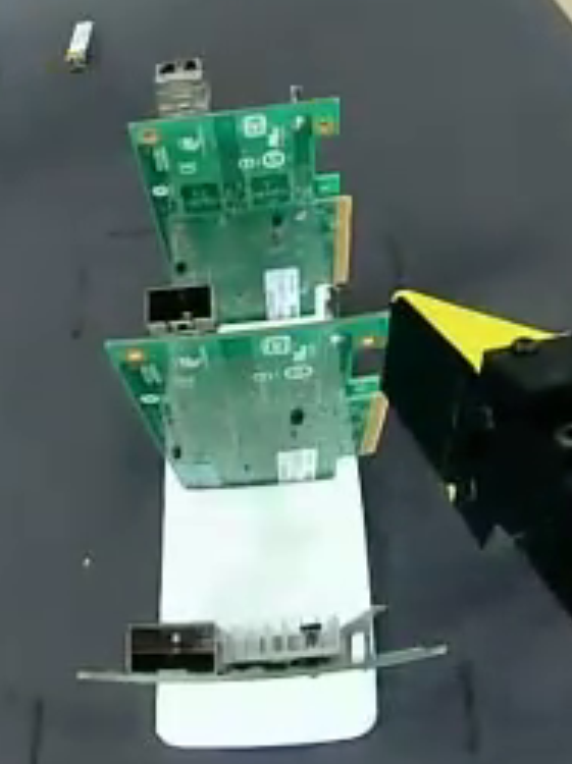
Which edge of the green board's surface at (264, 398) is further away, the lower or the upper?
the lower edge
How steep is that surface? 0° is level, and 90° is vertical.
89°
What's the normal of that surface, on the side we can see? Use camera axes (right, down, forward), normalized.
(0.10, 0.90, -0.42)
